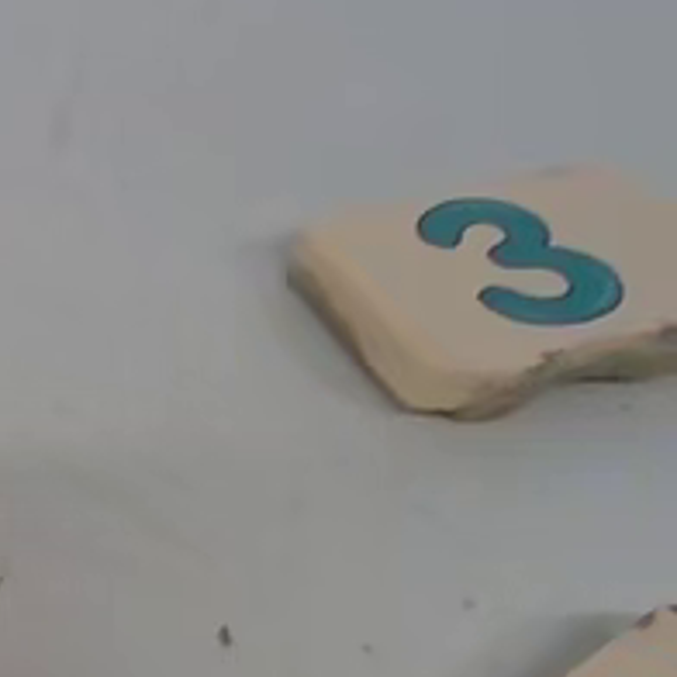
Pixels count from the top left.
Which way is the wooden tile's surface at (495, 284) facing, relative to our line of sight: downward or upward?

up

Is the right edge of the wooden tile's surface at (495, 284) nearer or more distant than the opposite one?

more distant

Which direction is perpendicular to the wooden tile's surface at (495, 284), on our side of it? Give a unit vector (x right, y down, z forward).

x=0.29, y=-0.78, z=-0.56

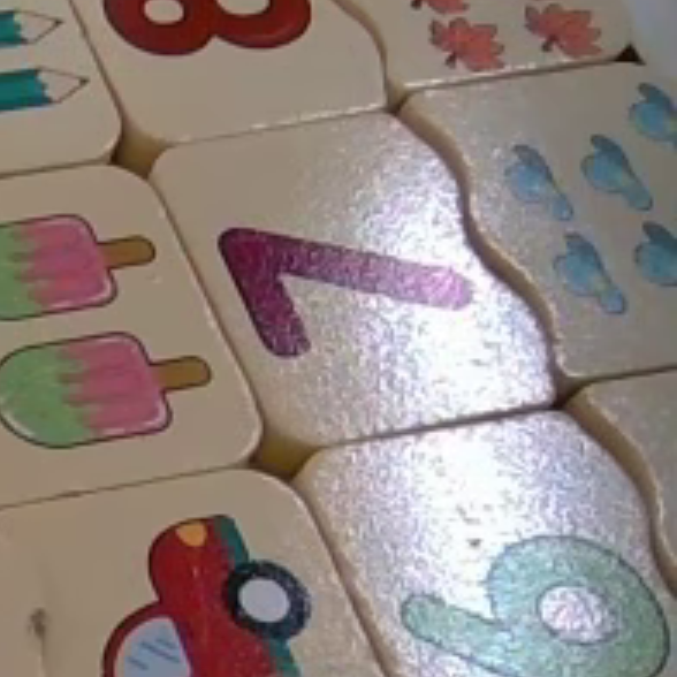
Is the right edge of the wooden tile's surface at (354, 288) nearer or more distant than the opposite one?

more distant

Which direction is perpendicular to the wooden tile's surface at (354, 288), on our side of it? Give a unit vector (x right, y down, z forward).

x=0.41, y=-0.60, z=-0.69

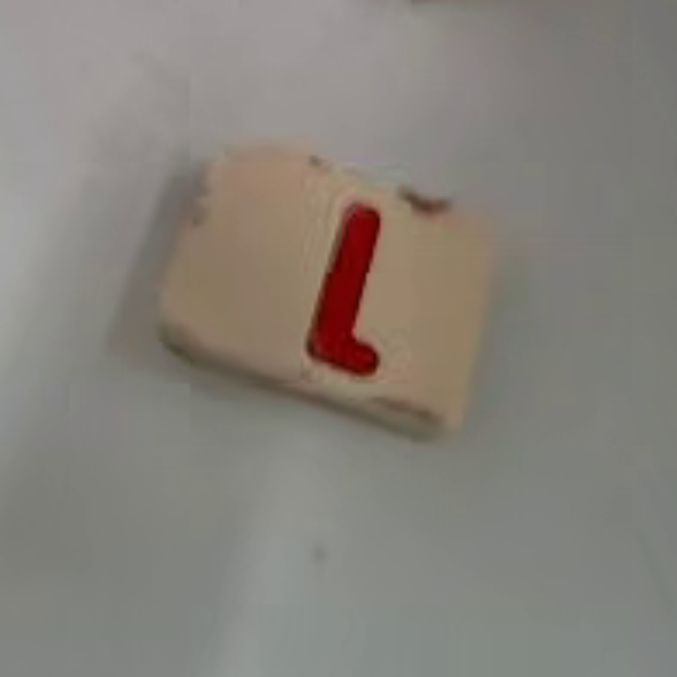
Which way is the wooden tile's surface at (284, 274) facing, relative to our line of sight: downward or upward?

up

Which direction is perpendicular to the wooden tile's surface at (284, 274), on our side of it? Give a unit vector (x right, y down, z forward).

x=0.17, y=-0.41, z=-0.90

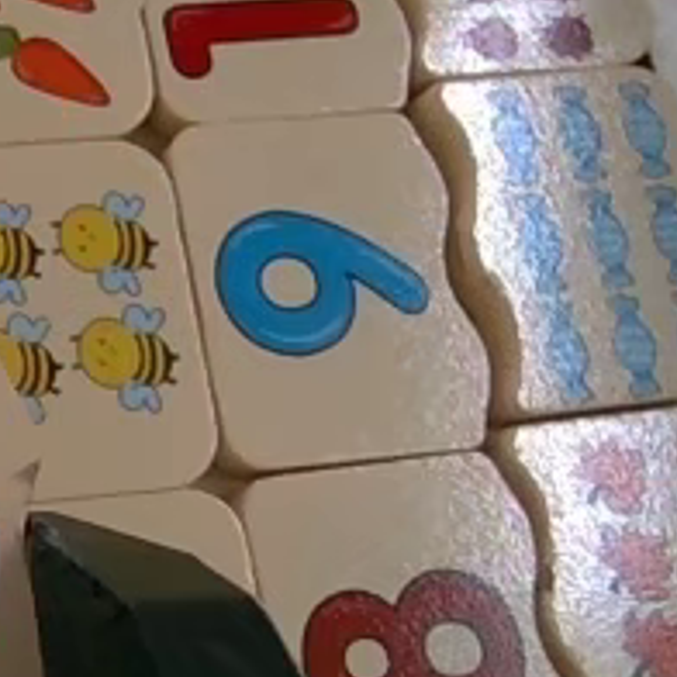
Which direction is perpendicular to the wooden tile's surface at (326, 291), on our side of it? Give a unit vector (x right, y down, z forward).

x=0.44, y=-0.30, z=-0.84

